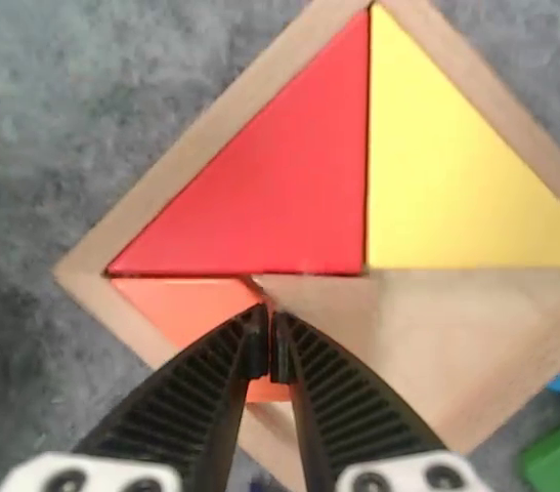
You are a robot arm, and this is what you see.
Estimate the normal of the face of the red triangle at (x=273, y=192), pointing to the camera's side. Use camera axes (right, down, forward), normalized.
[-0.01, 0.16, -0.99]
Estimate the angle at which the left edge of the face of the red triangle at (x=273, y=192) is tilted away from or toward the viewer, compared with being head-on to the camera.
away by 1 degree
